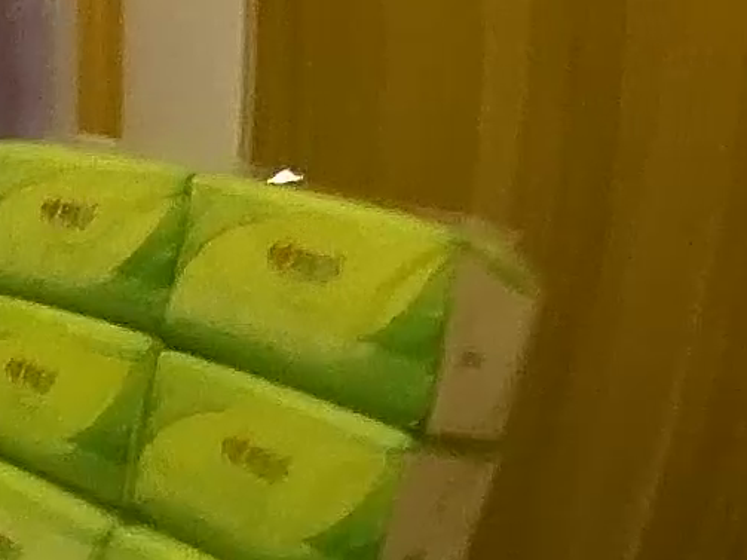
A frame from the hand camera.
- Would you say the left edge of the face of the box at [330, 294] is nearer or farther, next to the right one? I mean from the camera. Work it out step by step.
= Normal (right, down, forward): [-0.46, -0.13, -0.88]
Result: Farther.
